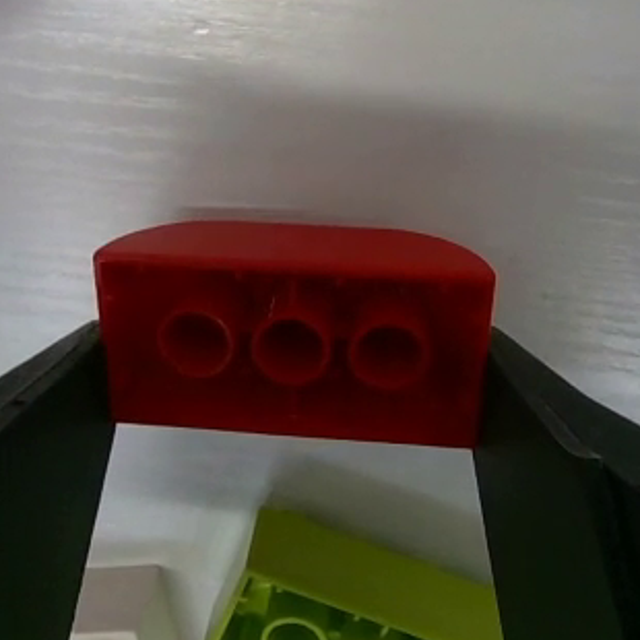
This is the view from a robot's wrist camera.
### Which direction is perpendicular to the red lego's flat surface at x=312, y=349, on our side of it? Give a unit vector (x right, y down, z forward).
(-0.10, 0.40, -0.91)

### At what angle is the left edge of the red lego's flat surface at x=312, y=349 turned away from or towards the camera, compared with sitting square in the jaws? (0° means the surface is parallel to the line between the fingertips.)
5 degrees away from the camera.

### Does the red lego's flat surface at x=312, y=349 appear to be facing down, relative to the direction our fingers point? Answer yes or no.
No.

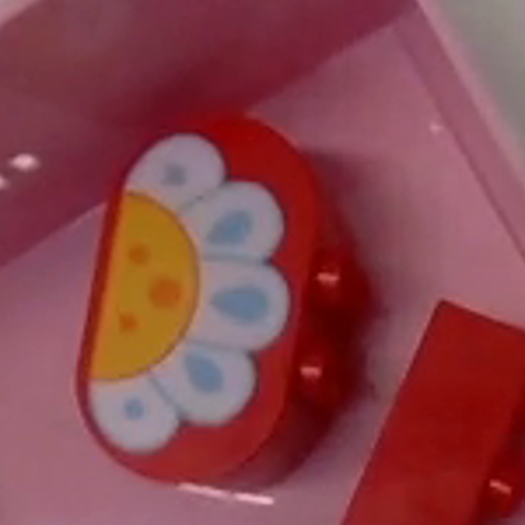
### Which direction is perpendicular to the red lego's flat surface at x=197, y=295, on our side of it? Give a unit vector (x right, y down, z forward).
(-0.21, -0.22, -0.95)

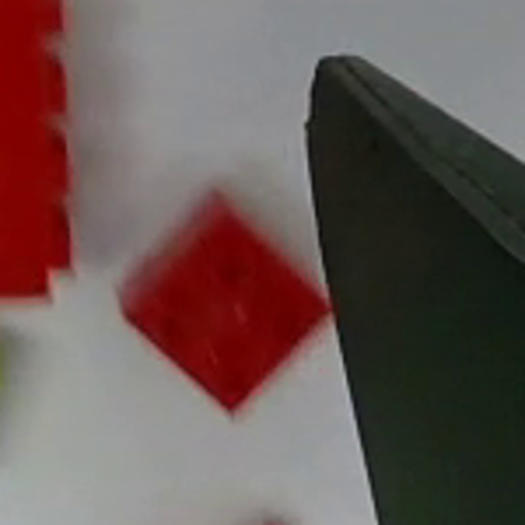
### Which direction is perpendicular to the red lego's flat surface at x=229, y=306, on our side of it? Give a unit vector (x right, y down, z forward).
(0.11, 0.23, -0.97)

